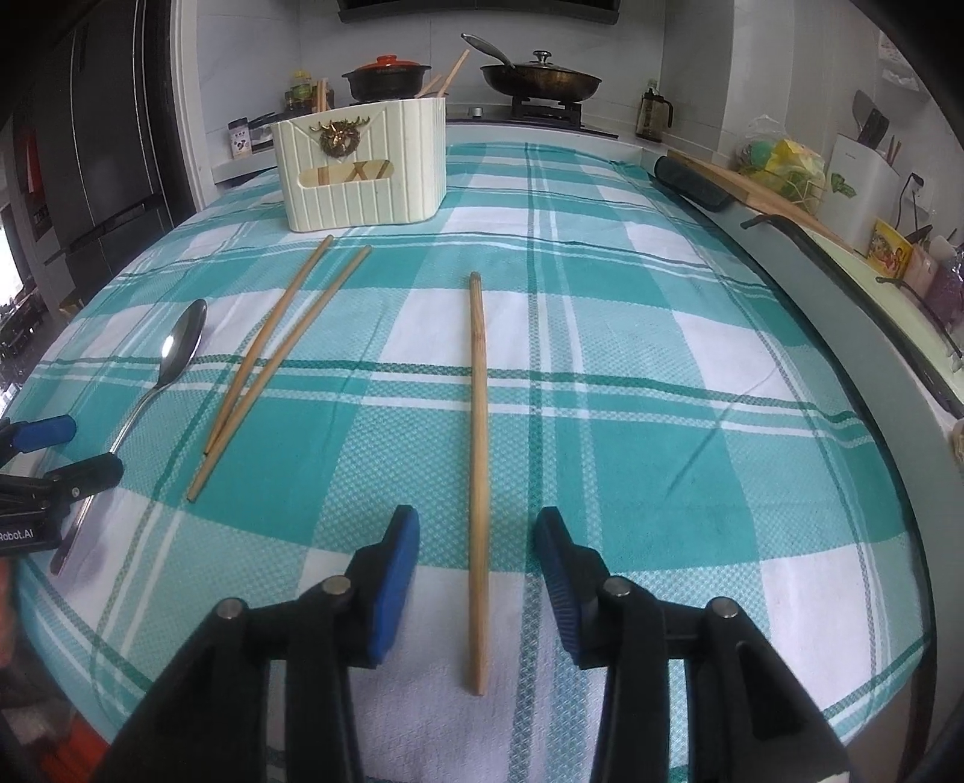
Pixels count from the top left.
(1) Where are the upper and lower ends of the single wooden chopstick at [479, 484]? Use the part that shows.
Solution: [479, 271] and [479, 695]
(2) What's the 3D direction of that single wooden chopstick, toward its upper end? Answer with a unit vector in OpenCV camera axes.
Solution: x=-0.01, y=-0.71, z=0.70
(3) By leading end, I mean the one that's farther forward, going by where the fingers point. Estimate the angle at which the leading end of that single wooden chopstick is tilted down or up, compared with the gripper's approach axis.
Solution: up by 35°
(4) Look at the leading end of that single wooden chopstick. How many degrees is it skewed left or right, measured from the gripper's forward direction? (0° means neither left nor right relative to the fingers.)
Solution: 0°
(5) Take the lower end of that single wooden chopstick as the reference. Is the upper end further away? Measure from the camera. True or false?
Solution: true
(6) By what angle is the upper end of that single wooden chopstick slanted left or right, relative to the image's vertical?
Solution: 0°
